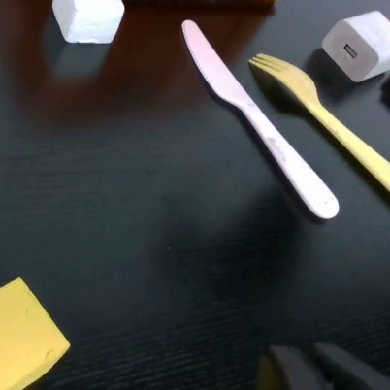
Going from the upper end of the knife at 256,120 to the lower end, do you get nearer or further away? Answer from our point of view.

nearer

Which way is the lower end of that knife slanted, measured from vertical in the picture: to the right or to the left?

right

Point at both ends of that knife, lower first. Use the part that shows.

335,216 and 179,26

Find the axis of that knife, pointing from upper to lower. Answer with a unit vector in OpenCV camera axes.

[0.55, 0.78, -0.30]

